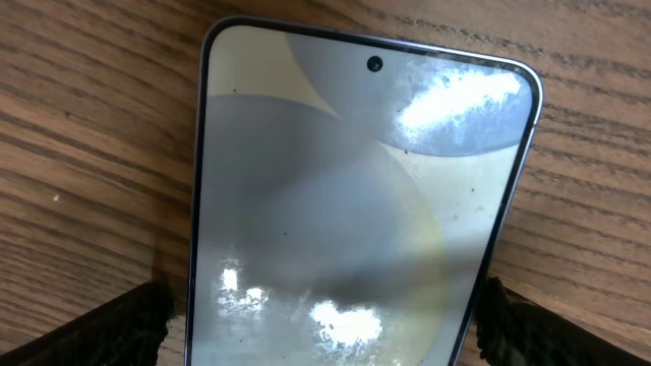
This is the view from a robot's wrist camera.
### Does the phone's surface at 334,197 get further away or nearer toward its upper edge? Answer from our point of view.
nearer

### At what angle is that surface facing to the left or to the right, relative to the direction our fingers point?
3 degrees left

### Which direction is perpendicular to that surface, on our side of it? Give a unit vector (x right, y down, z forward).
[-0.06, 0.24, -0.97]

